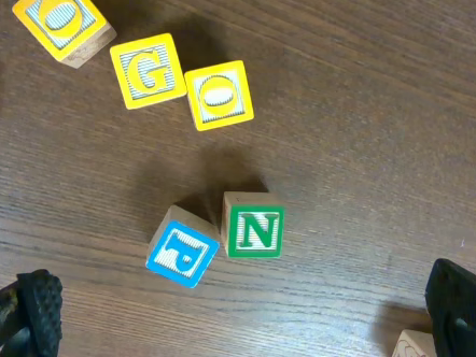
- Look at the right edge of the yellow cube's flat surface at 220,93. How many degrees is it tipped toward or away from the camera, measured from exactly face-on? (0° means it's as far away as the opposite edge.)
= 7° away from the camera
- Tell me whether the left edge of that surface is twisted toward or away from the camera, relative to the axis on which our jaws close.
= toward the camera
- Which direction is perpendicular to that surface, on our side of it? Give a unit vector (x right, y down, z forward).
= [0.17, 0.22, -0.96]
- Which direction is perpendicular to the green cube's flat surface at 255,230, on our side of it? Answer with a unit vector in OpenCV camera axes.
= [0.15, 0.20, -0.97]
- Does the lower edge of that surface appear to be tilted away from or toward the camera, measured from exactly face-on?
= away from the camera
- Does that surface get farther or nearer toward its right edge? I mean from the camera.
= farther
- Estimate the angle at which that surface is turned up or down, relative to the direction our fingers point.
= 17° up
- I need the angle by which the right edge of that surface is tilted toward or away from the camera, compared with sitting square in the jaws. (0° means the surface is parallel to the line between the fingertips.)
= 8° away from the camera
